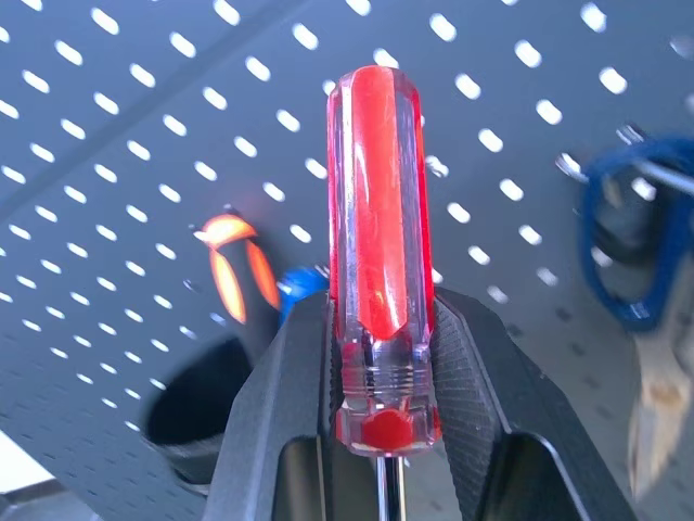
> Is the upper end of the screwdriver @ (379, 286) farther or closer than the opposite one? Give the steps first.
Ends: upper (364, 66); lower (394, 520)
Axis, lower to upper (right, down, forward): x=-0.05, y=-0.98, z=0.18
Result: Farther.
